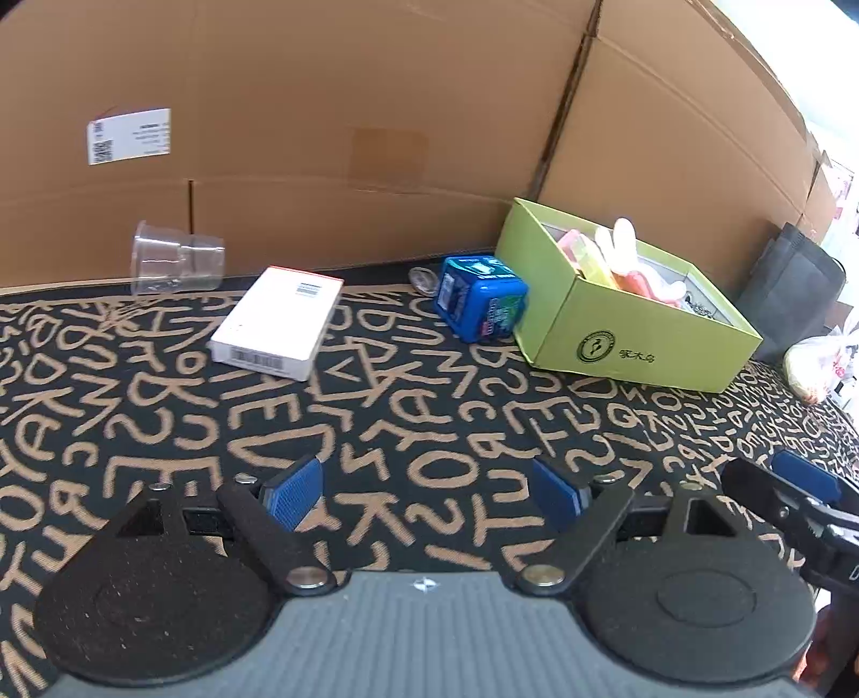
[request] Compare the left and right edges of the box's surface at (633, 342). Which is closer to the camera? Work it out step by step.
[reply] Normal (right, down, forward): (0.09, 0.65, -0.75)
Result: The left edge
